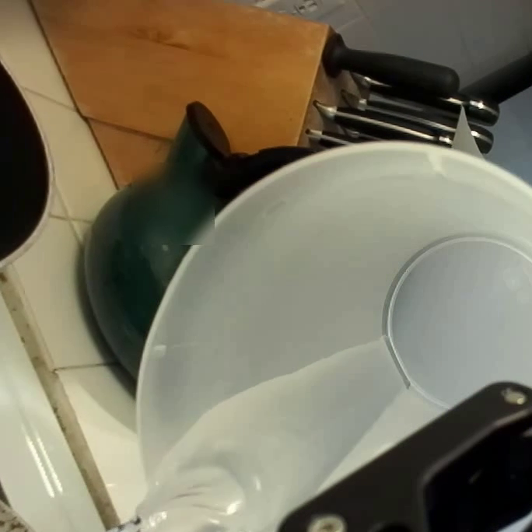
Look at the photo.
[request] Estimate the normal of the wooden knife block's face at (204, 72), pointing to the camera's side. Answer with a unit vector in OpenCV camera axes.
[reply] [-0.51, -0.09, -0.86]
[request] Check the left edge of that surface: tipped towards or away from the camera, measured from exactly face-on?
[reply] away
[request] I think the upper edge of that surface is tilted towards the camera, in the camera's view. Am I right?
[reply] no
